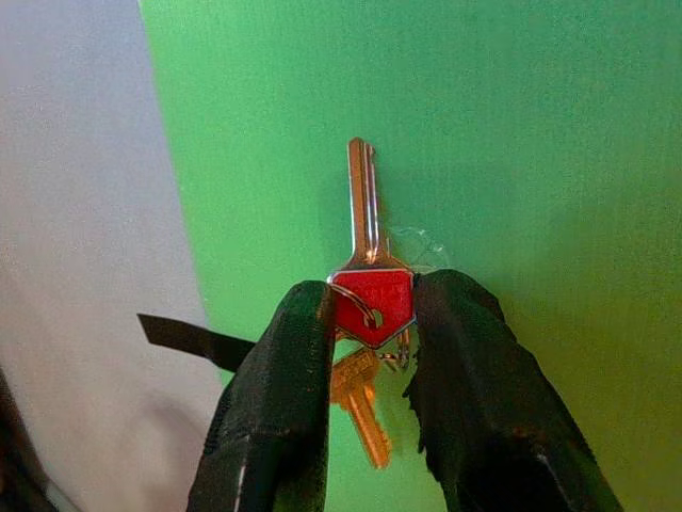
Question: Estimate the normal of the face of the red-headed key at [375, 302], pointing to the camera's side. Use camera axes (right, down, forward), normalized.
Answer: (-0.08, 0.03, -1.00)

